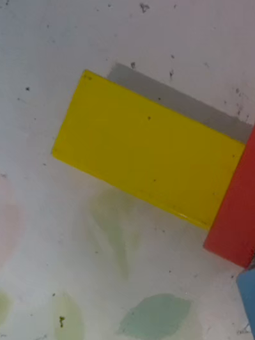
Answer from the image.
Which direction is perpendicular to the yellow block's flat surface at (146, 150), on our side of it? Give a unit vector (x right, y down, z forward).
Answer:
[-0.36, -0.06, -0.93]
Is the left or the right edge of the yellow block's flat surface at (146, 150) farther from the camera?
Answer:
The left edge
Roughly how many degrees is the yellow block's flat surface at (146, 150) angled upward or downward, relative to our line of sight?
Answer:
6° upward
